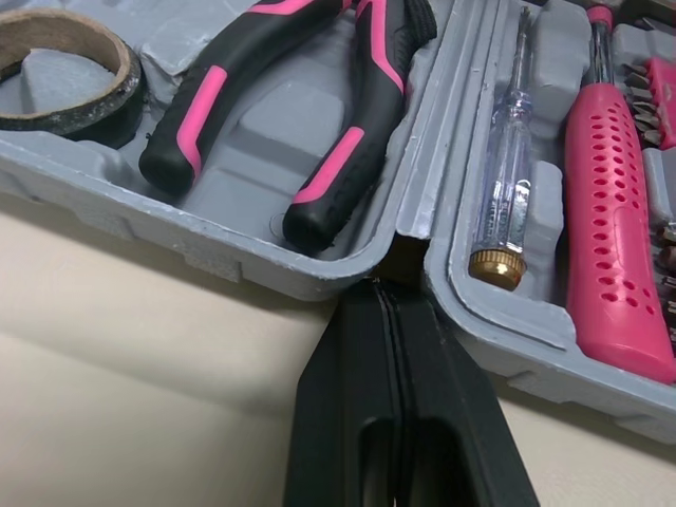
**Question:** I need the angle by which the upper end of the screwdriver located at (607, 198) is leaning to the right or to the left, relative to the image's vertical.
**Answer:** 4° left

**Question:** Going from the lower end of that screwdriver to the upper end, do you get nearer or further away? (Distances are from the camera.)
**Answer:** Further away

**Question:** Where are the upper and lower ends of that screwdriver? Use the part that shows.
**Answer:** (592, 8) and (619, 379)

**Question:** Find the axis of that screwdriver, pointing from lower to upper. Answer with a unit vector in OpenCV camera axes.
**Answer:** (0.31, -0.77, 0.55)

